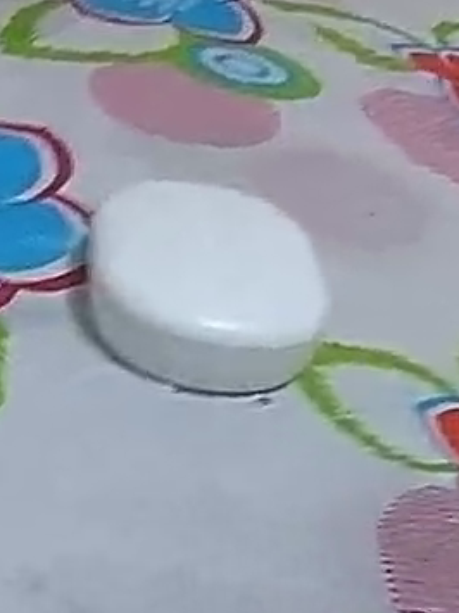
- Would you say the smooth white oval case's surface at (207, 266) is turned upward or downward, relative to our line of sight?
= Up.
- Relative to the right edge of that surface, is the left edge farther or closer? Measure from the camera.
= Closer.
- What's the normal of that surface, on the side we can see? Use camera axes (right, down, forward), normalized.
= x=0.23, y=-0.79, z=-0.56
